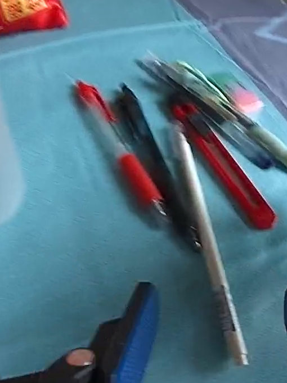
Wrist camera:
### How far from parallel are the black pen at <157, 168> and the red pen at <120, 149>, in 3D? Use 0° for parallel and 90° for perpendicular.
5°.

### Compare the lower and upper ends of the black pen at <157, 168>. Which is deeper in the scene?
Upper.

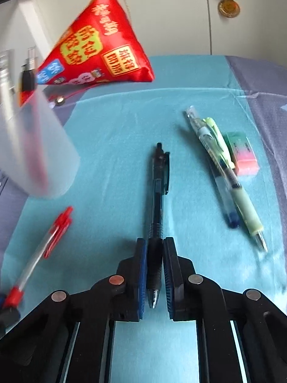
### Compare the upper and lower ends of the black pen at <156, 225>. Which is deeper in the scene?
Upper.

